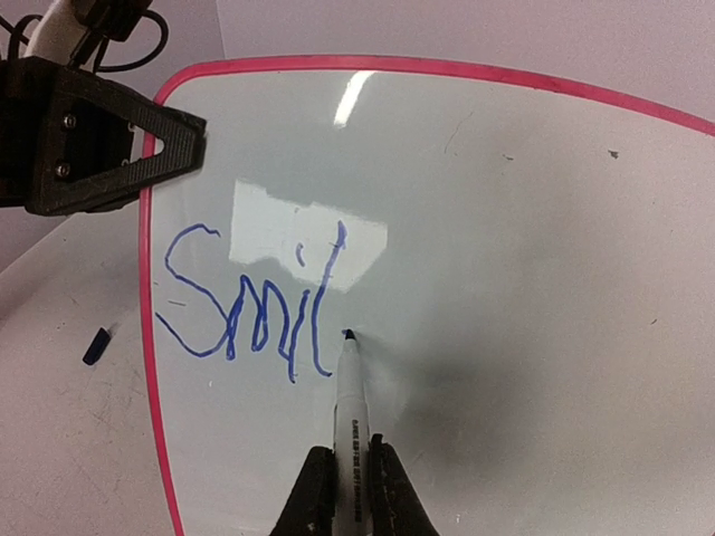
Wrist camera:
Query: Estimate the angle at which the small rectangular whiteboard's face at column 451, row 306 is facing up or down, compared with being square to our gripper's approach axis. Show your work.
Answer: Normal (right, down, forward): [-0.15, 0.14, -0.98]
Fingers: [-0.02, -0.44, 0.90]
Result: 18 degrees up
